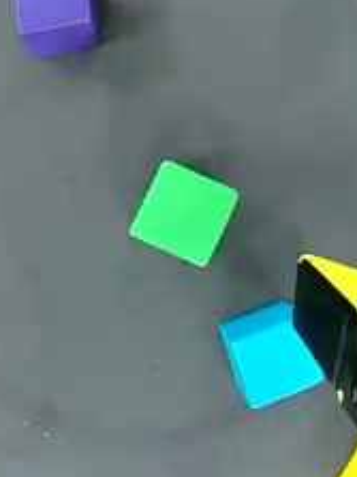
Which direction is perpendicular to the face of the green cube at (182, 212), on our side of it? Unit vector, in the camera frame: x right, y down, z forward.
[0.04, 0.04, -1.00]

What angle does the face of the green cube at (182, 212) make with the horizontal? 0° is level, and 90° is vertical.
0°

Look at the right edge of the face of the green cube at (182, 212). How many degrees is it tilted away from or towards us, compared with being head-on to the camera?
away from us by 3°

